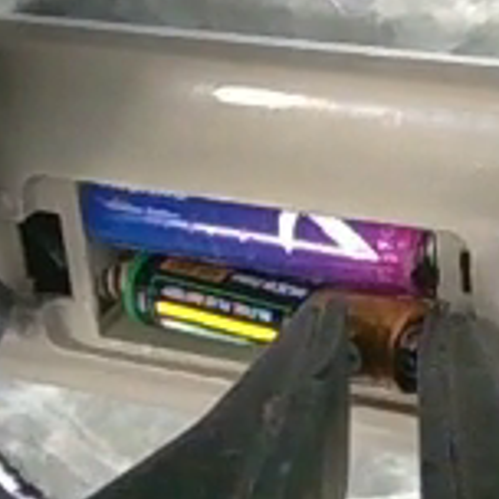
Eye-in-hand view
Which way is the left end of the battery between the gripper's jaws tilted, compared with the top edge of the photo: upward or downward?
up
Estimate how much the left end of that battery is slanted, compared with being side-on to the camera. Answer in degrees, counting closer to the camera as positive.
-27
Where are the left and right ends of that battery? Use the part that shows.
(76, 208) and (437, 267)
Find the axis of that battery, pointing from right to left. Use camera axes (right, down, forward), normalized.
x=-0.88, y=-0.15, z=0.45
